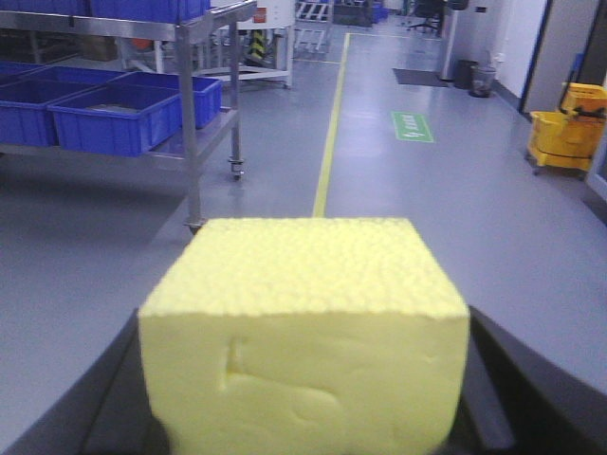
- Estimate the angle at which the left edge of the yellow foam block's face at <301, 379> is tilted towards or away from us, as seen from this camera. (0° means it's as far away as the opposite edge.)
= 0°.
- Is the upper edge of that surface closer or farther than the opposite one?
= Closer.
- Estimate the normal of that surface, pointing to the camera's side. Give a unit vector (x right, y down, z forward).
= [0.00, 0.34, -0.94]
